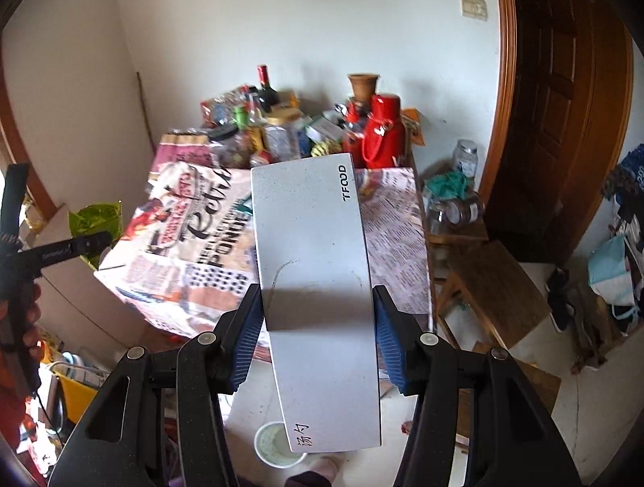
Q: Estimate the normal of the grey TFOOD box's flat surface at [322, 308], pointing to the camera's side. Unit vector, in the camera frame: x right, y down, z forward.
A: [-0.07, -0.02, -1.00]
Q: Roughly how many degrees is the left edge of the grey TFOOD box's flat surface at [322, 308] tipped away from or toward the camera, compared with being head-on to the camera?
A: Away by 4°
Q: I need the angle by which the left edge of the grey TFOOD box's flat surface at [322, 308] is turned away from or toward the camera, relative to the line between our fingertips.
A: Away by 6°
